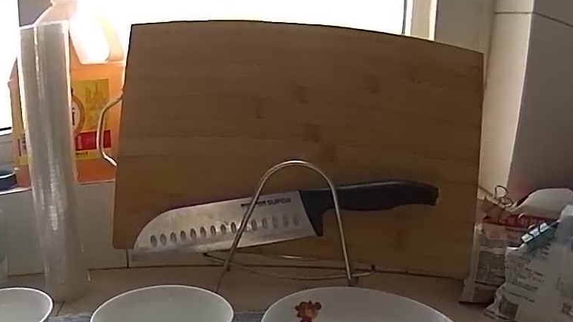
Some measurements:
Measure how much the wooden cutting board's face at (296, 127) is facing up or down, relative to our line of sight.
14 degrees up
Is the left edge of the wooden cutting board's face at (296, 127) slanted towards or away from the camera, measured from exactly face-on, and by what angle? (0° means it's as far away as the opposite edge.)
0 degrees
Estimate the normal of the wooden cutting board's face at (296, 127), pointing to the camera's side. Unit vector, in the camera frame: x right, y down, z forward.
(-0.01, -0.19, -0.98)
